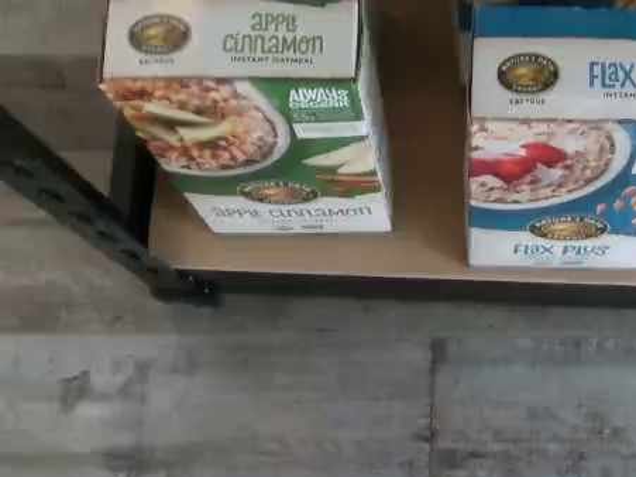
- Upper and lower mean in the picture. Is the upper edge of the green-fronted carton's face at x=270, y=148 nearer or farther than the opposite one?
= nearer
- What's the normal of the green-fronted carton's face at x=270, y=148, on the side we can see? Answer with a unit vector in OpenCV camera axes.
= (-0.04, 0.93, -0.36)
